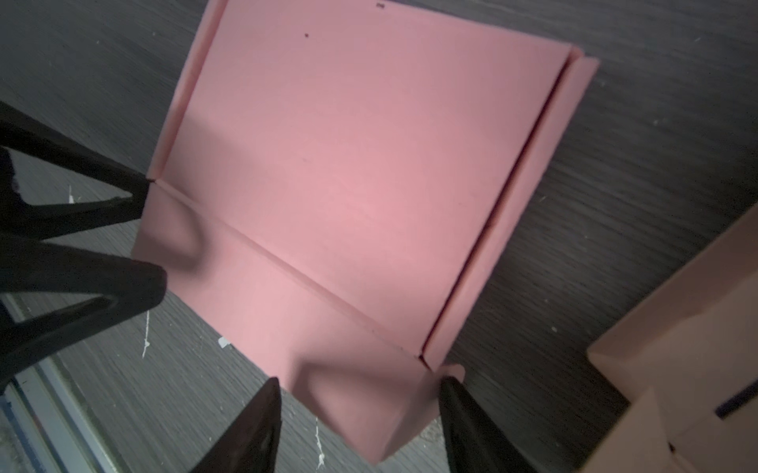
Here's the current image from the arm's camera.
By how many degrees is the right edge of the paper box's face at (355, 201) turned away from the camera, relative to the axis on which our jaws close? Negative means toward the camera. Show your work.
Normal (right, down, forward): [-0.26, -0.07, -0.96]
Line between the fingertips: [1.00, 0.00, 0.07]
Result: -19
